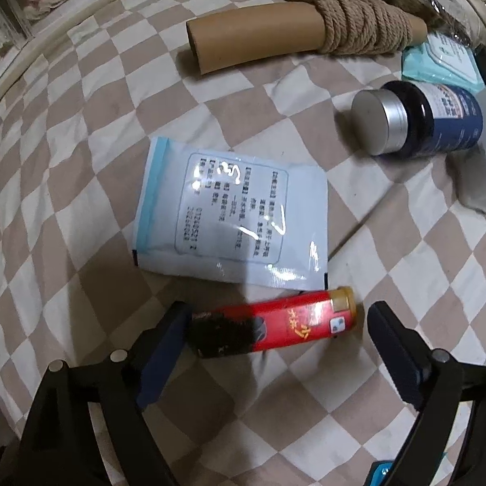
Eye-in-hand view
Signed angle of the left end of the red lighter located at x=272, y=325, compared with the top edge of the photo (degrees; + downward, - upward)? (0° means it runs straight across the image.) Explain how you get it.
Ends: left x=188, y=338; right x=355, y=305
Result: 11
